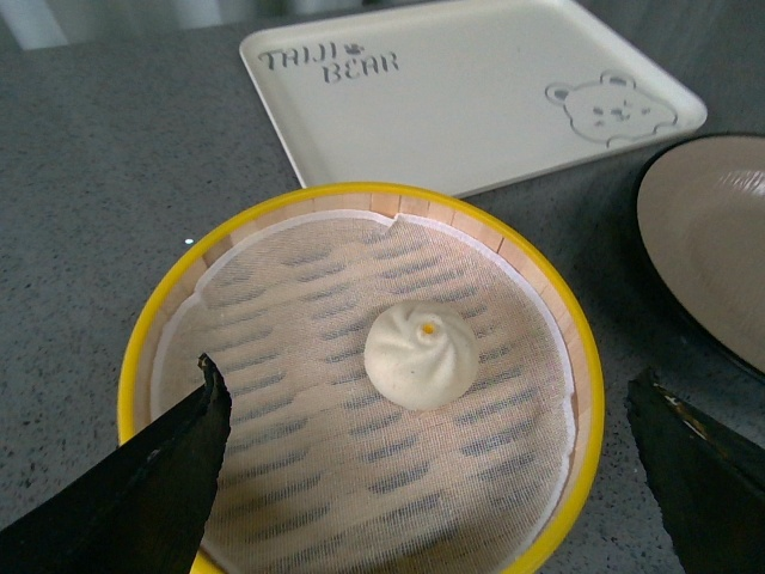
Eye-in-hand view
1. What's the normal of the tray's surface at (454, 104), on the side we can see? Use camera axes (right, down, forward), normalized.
[0.06, -0.61, -0.79]
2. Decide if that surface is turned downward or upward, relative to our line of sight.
Upward.
